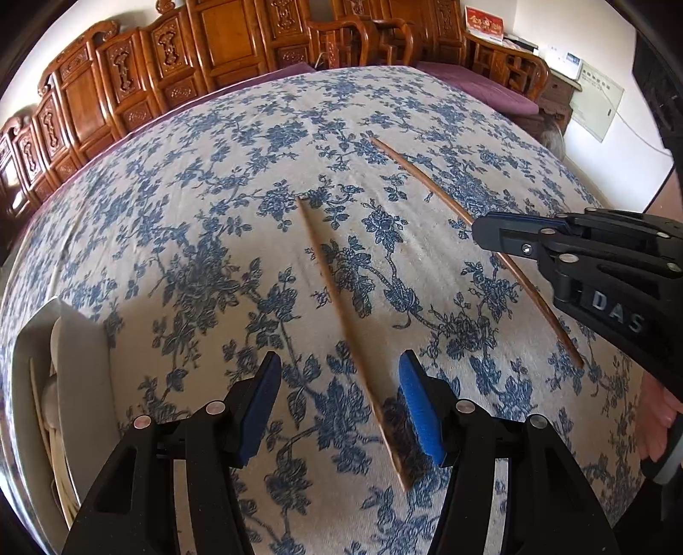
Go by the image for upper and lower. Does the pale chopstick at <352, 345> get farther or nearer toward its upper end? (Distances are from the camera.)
farther
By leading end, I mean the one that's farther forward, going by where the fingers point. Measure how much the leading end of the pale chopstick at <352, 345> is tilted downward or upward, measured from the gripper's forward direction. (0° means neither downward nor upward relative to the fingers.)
up by 45°
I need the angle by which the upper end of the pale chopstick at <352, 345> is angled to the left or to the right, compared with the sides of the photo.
left by 20°
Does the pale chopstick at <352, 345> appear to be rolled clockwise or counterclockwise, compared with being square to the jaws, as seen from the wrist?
CCW
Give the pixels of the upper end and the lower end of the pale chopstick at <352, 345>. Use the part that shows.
<298, 196> and <408, 490>
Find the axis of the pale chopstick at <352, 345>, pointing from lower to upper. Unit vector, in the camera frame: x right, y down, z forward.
x=-0.32, y=-0.80, z=0.50
